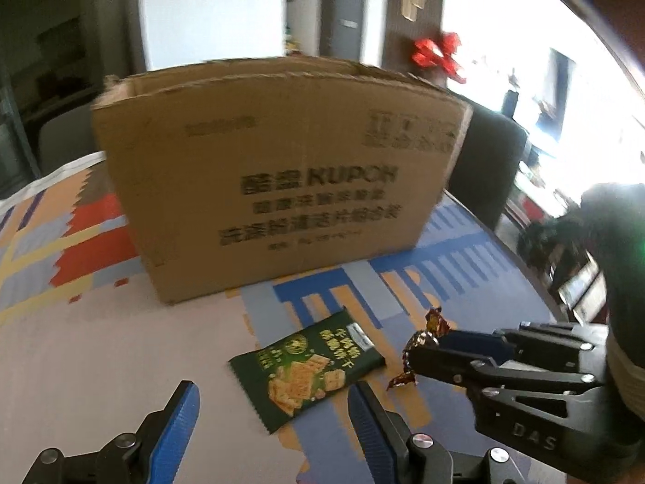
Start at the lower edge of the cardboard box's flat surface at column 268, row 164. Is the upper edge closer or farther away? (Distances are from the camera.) Closer.
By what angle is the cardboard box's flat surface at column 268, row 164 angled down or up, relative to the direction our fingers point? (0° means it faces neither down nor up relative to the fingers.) 42 degrees down.
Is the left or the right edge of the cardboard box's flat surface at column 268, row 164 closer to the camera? The left edge.
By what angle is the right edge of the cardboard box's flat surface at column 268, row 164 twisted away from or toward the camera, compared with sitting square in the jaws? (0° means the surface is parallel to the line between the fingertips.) 17 degrees away from the camera.
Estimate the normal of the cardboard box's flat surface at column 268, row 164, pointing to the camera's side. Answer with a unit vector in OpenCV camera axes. x=0.40, y=0.66, z=-0.64
